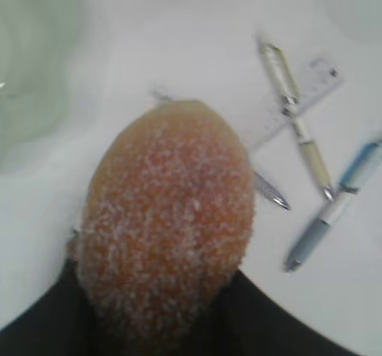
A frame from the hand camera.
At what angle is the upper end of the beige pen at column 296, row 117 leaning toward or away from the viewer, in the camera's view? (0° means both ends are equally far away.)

Toward by 6 degrees

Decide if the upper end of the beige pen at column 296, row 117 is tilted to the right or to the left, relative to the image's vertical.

Left

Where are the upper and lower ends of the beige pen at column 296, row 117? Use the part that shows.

column 264, row 35 and column 330, row 201

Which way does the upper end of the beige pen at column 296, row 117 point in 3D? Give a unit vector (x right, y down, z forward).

x=-0.38, y=-0.91, z=-0.15

